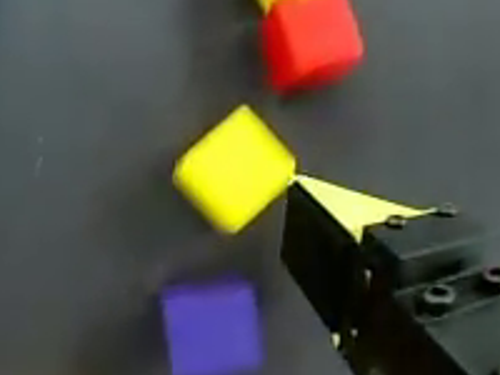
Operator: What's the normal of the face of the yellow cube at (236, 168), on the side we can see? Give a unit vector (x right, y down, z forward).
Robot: [0.23, -0.06, -0.97]
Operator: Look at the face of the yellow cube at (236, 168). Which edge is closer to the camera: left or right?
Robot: Left.
